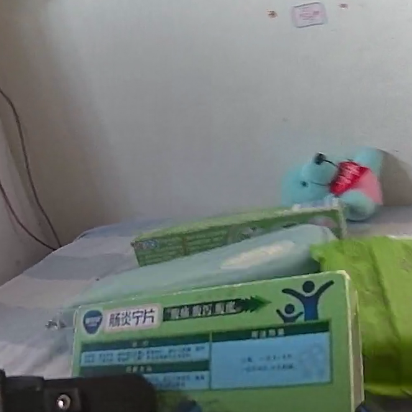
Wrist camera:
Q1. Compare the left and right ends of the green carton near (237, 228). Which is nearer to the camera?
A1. the right end

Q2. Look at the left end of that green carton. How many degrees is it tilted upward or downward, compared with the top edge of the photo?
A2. downward by 13°

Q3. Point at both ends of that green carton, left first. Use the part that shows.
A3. (133, 253) and (342, 205)

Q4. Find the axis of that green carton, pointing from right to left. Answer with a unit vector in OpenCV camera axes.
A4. (-0.90, 0.23, 0.37)

